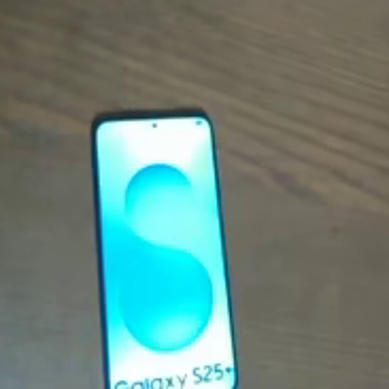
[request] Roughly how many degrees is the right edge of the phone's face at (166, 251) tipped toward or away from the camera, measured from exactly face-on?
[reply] 17° away from the camera.
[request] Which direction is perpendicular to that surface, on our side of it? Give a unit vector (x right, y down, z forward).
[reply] [0.33, -0.05, -0.94]
